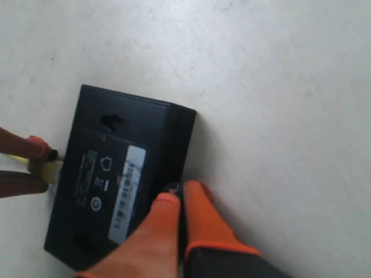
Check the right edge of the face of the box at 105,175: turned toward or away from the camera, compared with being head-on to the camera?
toward the camera
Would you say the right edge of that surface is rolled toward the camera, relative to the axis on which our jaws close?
yes
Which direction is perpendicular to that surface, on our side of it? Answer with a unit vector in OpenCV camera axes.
[-0.48, -0.04, -0.88]
